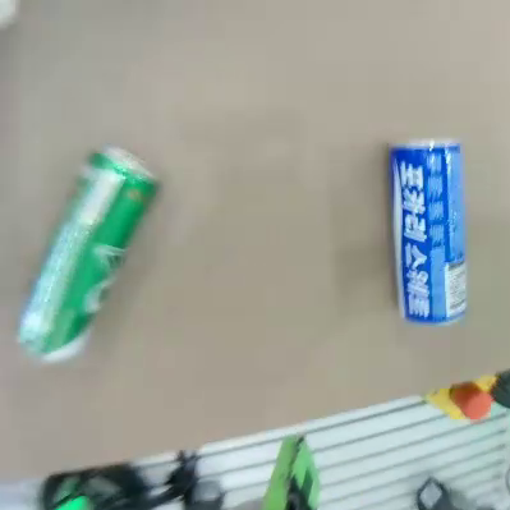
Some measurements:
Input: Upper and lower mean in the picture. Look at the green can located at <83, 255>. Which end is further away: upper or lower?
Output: The lower end
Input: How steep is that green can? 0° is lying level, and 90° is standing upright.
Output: 1 deg
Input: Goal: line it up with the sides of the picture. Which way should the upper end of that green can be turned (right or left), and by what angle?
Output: Turn it left by 23 deg
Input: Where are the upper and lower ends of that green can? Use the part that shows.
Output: <133, 155> and <44, 360>
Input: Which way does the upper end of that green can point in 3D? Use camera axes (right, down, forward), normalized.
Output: x=0.49, y=-0.86, z=-0.10
